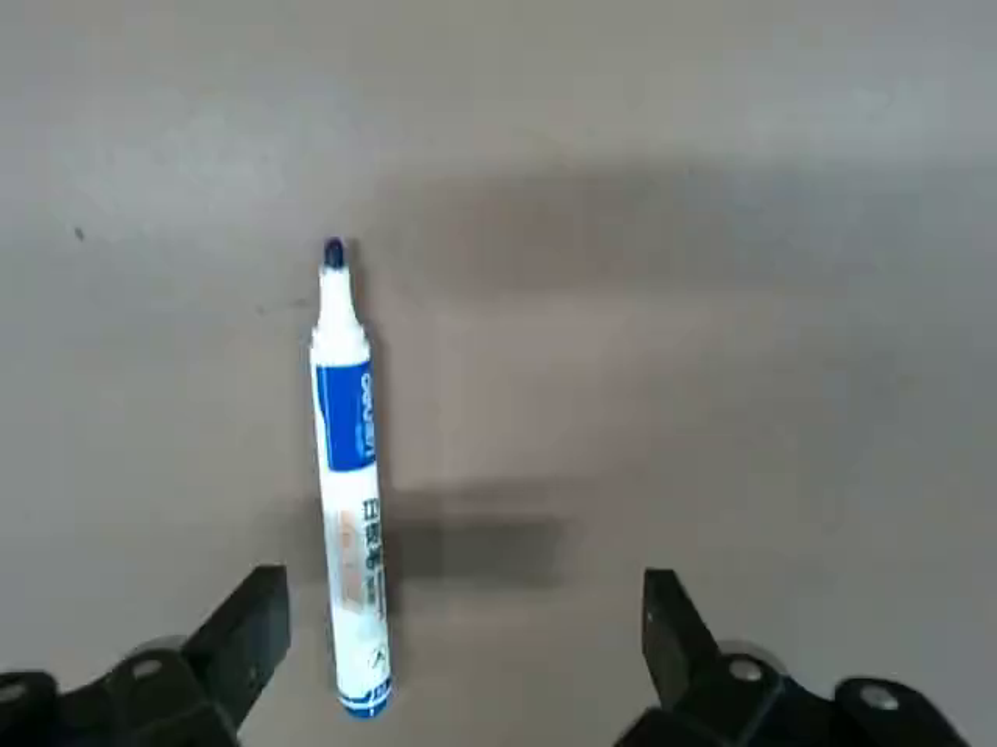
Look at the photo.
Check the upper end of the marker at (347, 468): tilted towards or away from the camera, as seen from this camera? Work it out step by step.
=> Ends: upper (332, 238); lower (366, 718)
Axis, lower to upper (right, down, forward): x=0.00, y=-0.97, z=-0.24
Result: Towards the camera
